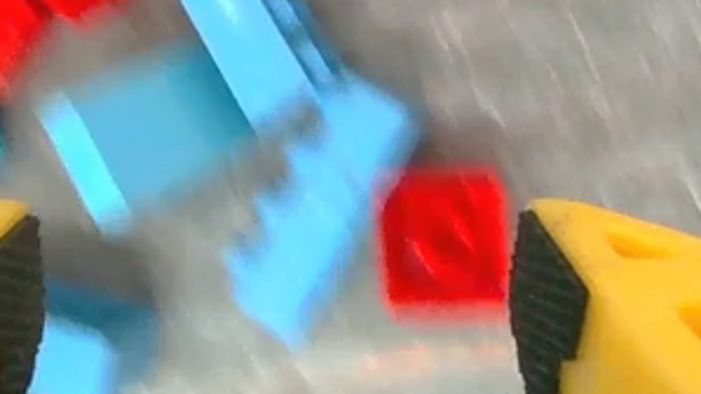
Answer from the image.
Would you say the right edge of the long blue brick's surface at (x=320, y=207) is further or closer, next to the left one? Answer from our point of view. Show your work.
Normal (right, down, forward): [-0.18, 0.12, -0.98]
Result: Closer.
